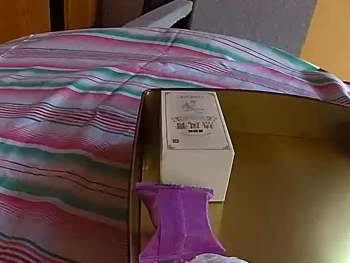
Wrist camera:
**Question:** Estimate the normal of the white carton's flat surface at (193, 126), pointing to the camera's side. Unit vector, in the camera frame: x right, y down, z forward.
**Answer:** [0.02, -0.82, -0.57]

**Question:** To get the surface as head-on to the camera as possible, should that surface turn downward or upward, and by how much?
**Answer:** Turn it down by 56°.

